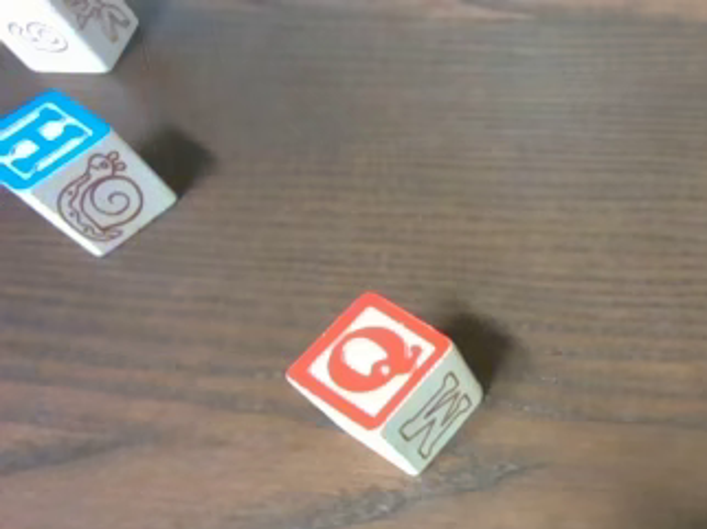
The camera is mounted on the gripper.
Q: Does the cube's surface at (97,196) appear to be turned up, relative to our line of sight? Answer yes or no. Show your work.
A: Normal (right, down, forward): [0.61, 0.44, -0.66]
Result: No.
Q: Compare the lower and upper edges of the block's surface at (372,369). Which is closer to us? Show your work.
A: Normal (right, down, forward): [-0.35, -0.55, -0.76]
Result: Lower.
